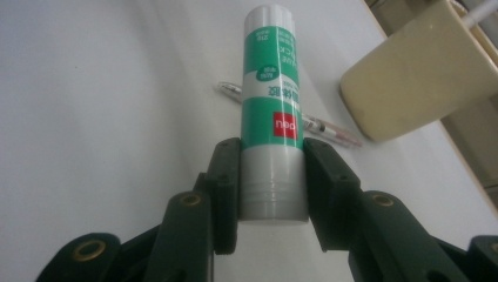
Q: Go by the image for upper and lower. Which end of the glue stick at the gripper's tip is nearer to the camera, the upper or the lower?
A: Lower
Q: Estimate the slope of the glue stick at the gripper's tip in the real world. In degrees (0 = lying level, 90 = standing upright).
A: 5 degrees
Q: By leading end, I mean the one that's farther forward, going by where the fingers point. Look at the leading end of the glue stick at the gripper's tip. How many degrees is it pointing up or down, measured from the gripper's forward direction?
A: 51 degrees up
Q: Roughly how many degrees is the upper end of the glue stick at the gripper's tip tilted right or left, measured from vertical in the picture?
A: 1 degree left
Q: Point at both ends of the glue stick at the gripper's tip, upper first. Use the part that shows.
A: (269, 4) and (273, 222)
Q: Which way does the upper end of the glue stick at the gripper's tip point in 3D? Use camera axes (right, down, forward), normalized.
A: [0.02, -0.93, 0.38]
